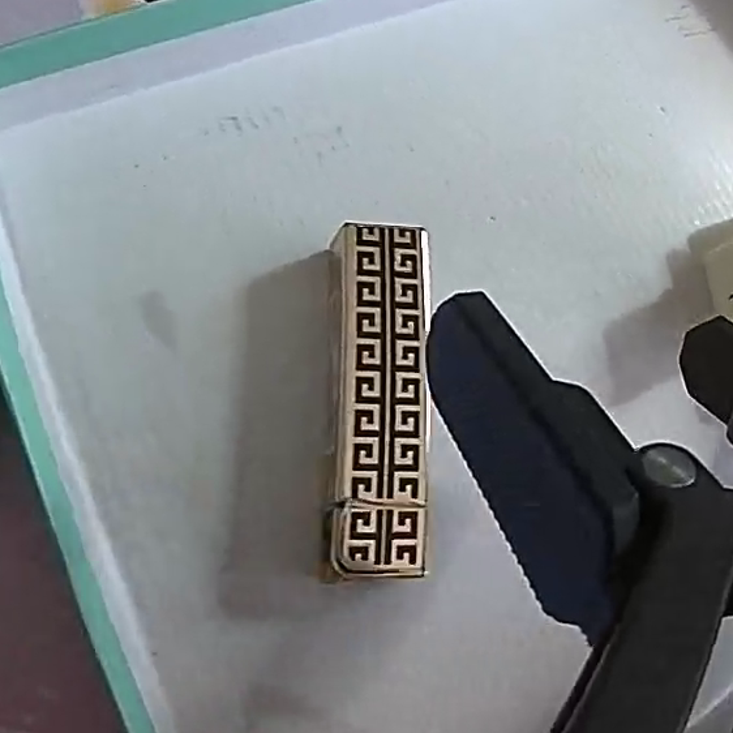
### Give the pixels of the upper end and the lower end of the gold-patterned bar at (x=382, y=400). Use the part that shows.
(x=382, y=221) and (x=371, y=578)

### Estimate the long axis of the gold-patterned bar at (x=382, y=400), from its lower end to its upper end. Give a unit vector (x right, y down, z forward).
[0.01, -0.97, 0.25]

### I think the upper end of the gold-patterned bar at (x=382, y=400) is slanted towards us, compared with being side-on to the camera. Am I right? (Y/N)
N

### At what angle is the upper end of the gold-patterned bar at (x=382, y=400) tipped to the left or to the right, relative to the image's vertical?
2 deg right.

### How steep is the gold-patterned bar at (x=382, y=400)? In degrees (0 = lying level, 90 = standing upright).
1 deg.

